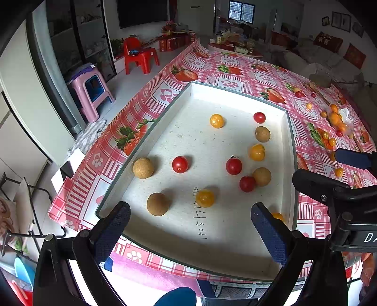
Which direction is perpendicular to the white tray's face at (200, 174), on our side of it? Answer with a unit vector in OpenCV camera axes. x=0.01, y=-0.60, z=-0.80
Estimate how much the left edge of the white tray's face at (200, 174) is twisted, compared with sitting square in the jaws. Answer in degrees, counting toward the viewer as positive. 0
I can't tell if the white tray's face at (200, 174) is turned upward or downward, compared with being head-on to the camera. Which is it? upward
